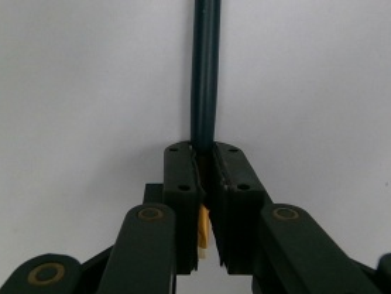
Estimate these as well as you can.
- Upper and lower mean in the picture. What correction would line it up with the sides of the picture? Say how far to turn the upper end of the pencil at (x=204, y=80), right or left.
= turn it 3 degrees left
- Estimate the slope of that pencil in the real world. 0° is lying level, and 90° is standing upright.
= 0 degrees
